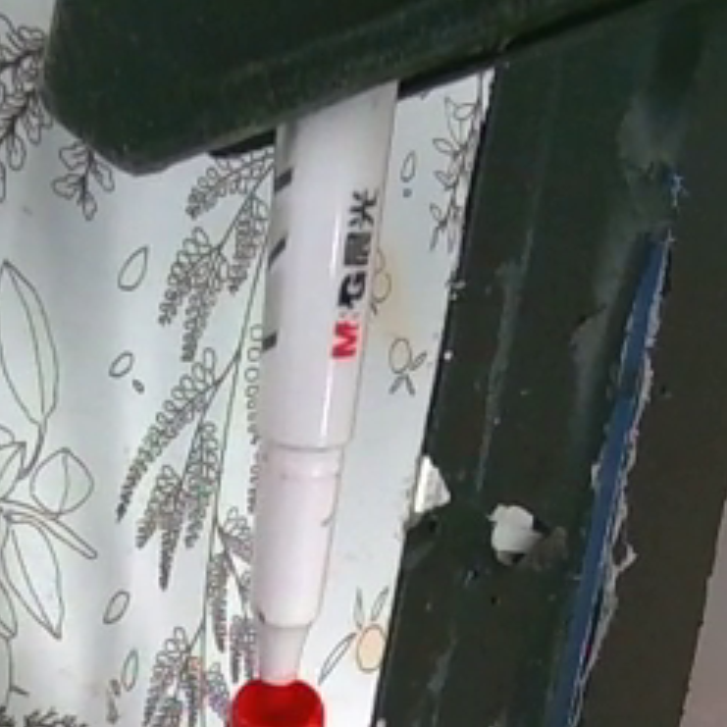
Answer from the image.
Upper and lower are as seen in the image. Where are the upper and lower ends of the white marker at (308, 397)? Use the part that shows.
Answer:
(342, 80) and (277, 682)
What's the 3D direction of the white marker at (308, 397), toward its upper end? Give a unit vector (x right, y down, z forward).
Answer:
[0.12, -0.94, -0.32]
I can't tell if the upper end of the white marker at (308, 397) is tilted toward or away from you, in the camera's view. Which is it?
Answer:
toward
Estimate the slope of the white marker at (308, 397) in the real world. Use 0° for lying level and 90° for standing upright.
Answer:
17°
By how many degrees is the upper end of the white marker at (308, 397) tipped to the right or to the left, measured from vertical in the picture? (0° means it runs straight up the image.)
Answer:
right by 6°
